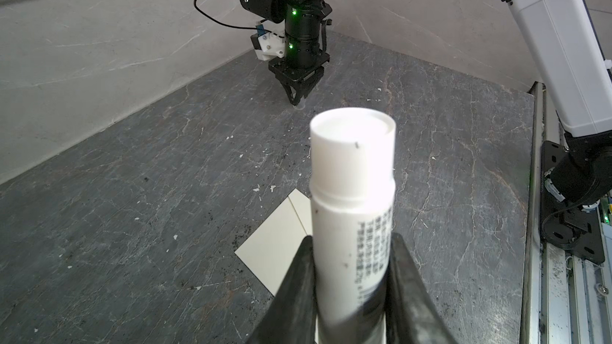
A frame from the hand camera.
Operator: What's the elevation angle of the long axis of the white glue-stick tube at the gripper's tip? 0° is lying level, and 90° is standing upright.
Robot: 66°.
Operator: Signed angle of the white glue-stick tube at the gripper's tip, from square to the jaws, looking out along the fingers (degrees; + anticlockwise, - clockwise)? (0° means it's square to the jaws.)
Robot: 0
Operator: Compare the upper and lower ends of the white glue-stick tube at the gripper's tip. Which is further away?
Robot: The lower end.
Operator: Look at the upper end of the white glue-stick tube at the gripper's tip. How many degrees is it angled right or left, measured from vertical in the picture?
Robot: 0°.
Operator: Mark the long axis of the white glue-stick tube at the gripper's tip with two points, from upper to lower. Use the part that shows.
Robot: x=350, y=107 and x=350, y=343
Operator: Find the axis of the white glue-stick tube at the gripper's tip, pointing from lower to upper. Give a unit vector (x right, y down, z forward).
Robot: (-0.07, -0.86, -0.50)
